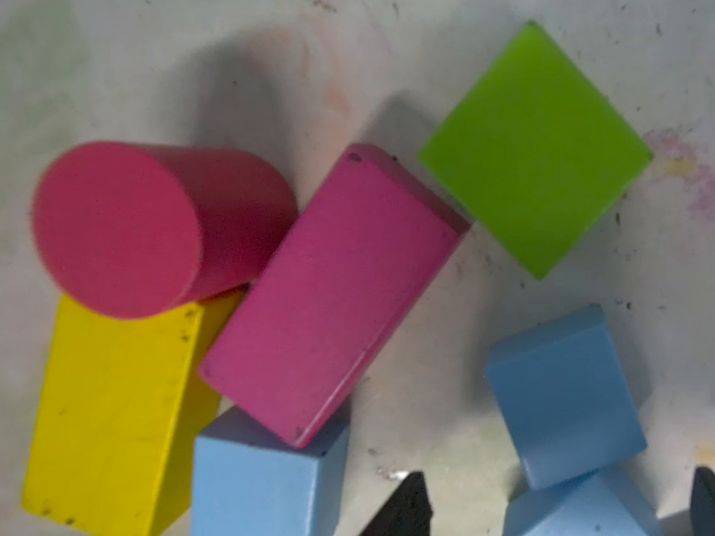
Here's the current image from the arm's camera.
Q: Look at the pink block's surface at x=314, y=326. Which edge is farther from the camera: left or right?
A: left
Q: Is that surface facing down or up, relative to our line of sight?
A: down
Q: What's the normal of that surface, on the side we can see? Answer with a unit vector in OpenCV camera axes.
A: (-0.39, 0.25, -0.89)
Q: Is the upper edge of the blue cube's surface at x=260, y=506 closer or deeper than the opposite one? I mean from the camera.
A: closer
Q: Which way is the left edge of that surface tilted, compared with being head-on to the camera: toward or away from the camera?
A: away
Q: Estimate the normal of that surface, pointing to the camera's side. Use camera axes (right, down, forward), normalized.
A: (-0.40, 0.19, -0.90)
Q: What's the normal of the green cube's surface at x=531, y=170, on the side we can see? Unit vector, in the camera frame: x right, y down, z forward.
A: (-0.41, 0.22, -0.88)
